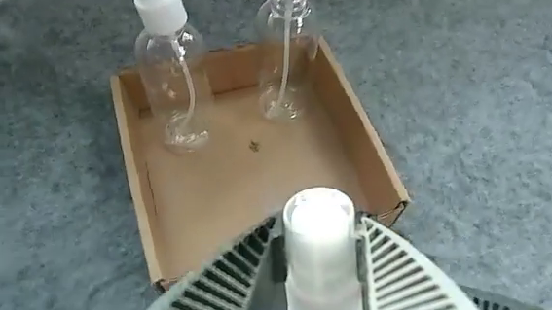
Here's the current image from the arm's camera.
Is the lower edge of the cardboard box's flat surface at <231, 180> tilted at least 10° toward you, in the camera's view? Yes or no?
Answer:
yes
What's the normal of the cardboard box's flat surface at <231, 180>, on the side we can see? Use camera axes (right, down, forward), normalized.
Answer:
[-0.01, -0.55, -0.84]
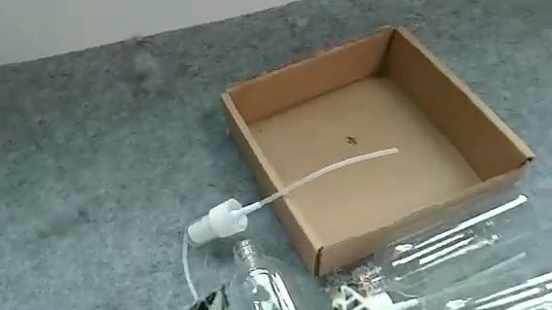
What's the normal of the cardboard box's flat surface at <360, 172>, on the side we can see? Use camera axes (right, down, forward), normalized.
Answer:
[-0.03, -0.62, -0.79]
